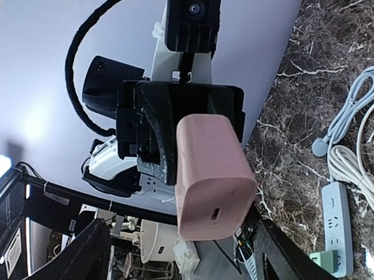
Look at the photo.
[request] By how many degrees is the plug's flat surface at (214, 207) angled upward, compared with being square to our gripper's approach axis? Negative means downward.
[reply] -4
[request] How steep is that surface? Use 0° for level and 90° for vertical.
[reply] 90°.
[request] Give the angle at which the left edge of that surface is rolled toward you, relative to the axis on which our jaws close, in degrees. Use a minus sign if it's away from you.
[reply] 3
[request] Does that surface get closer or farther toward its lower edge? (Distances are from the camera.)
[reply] Farther.
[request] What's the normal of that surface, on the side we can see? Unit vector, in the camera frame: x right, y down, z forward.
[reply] [0.07, 0.60, -0.80]
